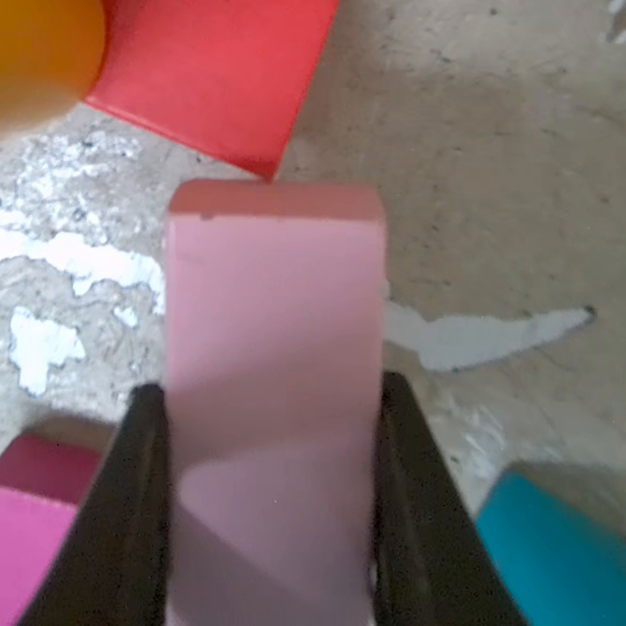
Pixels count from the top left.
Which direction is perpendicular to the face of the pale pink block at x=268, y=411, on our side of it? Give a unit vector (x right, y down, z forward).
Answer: (0.08, 0.39, -0.92)
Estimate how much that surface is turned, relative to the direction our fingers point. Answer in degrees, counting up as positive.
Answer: 24
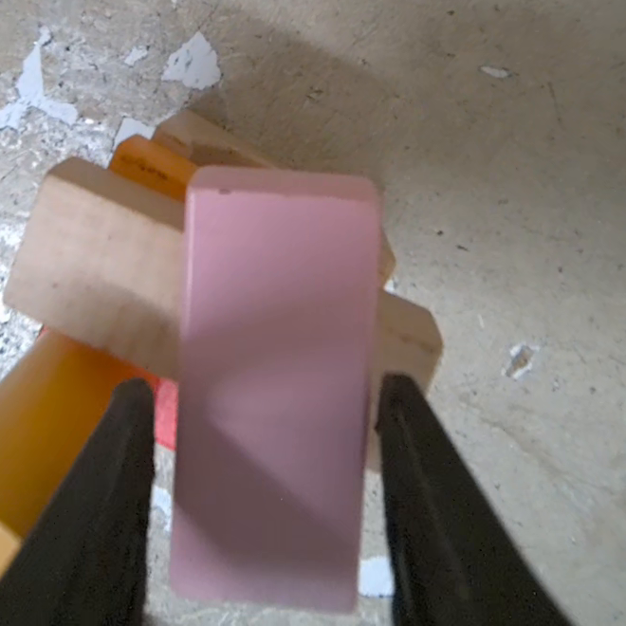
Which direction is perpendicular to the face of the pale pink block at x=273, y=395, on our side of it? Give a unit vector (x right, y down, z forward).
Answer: (0.05, 0.28, -0.96)
